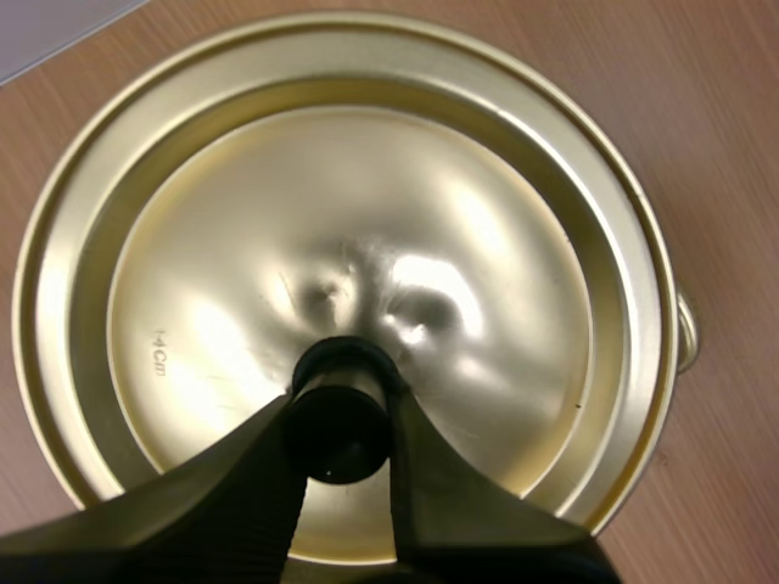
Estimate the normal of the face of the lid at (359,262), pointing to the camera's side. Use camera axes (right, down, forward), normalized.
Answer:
[0.01, 0.11, -0.99]
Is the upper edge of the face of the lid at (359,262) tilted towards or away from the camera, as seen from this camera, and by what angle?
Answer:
3 degrees towards
